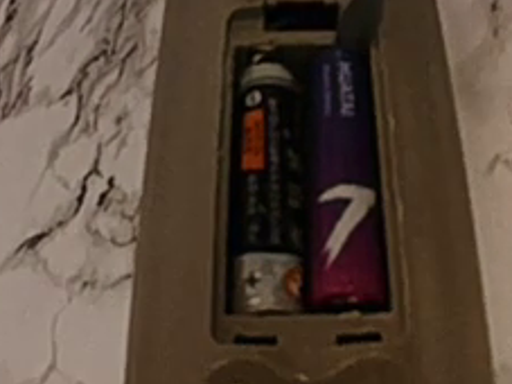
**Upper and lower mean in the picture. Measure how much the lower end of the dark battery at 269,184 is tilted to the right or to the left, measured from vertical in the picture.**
0 degrees

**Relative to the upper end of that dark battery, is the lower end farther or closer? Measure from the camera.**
closer

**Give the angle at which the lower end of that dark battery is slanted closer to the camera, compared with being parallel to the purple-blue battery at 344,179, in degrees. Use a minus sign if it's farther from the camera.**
0

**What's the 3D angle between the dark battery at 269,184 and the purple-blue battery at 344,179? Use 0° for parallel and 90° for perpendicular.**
1 degree

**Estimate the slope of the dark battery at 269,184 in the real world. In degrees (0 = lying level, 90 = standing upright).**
3 degrees

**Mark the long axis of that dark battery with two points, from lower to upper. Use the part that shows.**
269,313 and 270,55

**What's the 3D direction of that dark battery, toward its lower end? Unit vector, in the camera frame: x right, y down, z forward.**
(-0.01, 0.87, -0.49)

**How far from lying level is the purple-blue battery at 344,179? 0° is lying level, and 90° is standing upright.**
3 degrees

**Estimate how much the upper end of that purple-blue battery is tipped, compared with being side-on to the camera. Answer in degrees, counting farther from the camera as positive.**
31

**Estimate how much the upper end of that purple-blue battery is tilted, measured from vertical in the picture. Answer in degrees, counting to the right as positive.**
-2

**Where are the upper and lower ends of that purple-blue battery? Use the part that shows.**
338,48 and 349,309

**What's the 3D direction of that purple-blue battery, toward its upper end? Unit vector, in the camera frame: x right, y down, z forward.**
(0.03, -0.87, 0.49)

